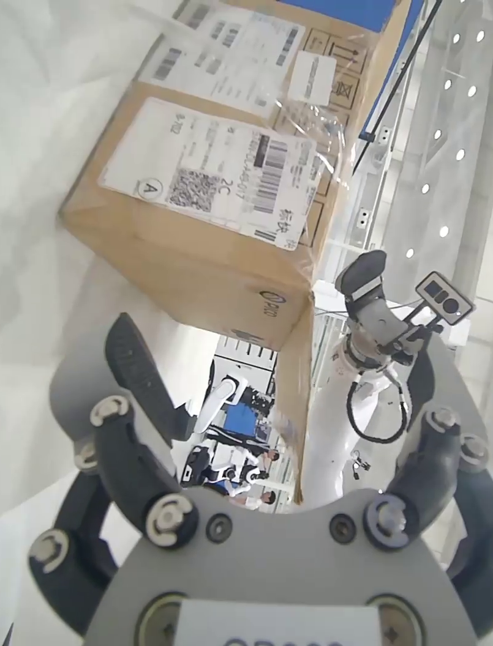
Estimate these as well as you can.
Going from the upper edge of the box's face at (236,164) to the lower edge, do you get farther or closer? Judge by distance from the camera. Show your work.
Normal (right, down, forward): x=-0.04, y=-0.19, z=-0.98
Result: Closer.

